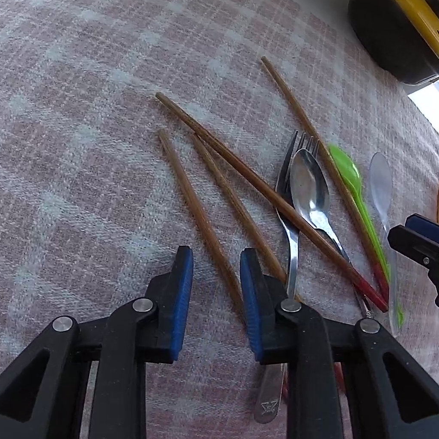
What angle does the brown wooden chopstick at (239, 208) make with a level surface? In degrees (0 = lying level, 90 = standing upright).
1 degree
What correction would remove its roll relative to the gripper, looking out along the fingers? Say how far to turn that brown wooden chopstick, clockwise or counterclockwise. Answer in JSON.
{"turn": "clockwise", "degrees": 33}
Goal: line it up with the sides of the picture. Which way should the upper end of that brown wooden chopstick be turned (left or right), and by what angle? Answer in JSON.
{"turn": "right", "degrees": 32}
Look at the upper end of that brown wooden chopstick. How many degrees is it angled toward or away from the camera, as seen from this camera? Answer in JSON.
{"direction": "toward", "degrees": 9}
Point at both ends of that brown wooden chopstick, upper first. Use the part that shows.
(192, 134) and (285, 283)
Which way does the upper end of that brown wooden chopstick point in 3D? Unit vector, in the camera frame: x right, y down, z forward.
[-0.53, -0.84, -0.14]
